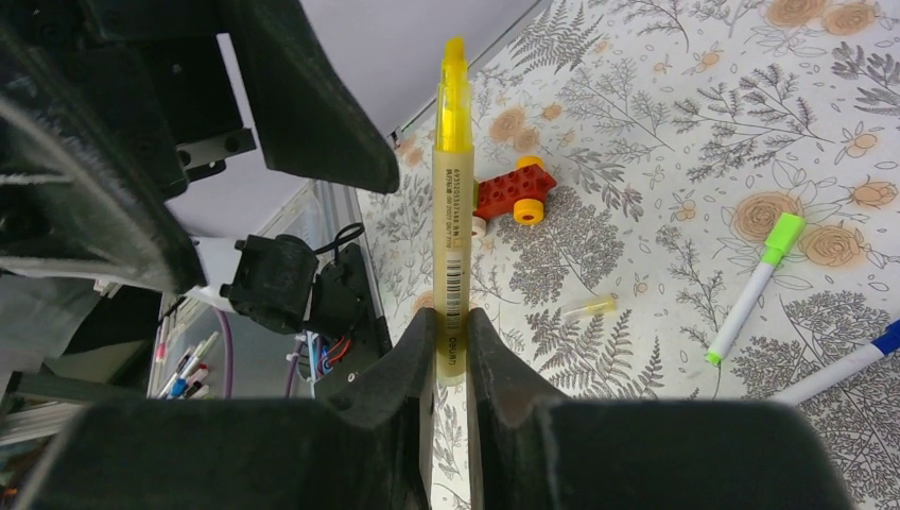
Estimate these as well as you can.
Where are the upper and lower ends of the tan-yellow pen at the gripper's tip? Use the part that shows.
(x=456, y=37) and (x=449, y=385)

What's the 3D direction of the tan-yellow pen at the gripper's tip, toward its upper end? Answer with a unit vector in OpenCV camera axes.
x=0.01, y=-0.90, z=-0.44

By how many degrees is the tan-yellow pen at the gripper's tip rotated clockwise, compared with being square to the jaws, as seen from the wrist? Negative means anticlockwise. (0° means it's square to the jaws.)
2

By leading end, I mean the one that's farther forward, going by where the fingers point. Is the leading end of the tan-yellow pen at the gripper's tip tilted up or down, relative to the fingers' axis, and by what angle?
up by 66°

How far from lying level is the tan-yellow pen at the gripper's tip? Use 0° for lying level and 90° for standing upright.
40°

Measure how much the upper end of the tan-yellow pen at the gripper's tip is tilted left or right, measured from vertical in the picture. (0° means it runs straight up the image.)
right by 1°

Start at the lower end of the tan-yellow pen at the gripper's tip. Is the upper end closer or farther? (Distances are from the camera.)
closer

